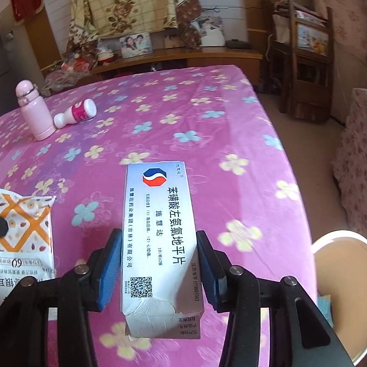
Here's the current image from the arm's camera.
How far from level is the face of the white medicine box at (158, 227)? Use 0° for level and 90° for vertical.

8 degrees.

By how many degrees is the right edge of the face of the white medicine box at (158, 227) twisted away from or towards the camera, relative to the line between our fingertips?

Towards by 4 degrees.

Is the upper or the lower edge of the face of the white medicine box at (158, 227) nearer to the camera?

Lower.

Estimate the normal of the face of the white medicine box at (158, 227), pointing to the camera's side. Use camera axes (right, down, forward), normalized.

(0.04, -0.61, -0.79)

